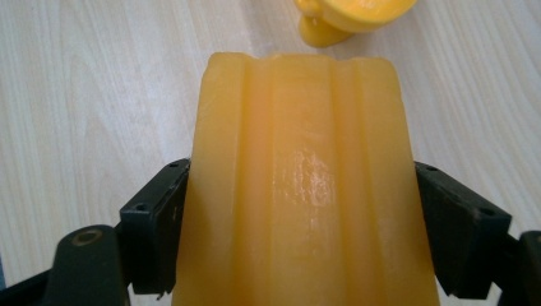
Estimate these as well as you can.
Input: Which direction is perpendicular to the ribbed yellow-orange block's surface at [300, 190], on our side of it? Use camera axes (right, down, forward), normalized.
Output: x=-0.01, y=-0.32, z=-0.95
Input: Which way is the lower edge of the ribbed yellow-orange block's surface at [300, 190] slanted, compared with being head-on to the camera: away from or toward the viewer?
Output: Toward.
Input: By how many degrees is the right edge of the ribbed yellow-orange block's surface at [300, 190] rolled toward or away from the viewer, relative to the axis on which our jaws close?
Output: Toward by 1°.
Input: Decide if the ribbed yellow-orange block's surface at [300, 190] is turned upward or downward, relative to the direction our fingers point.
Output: Up.
